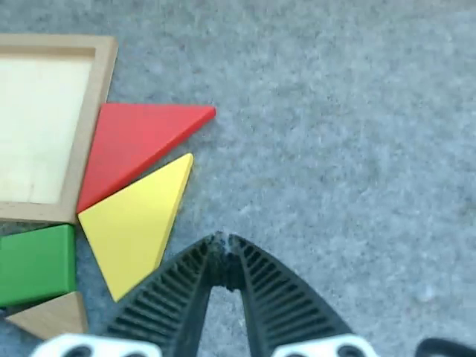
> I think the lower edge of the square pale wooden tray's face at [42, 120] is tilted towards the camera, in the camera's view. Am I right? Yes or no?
yes
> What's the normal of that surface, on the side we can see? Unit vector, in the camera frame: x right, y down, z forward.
[-0.04, -0.34, -0.94]
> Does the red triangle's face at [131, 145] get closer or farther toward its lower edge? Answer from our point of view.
closer
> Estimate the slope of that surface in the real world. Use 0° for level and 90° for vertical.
1 degree
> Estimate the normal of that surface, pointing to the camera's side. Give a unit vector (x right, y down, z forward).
[-0.06, -0.34, -0.94]
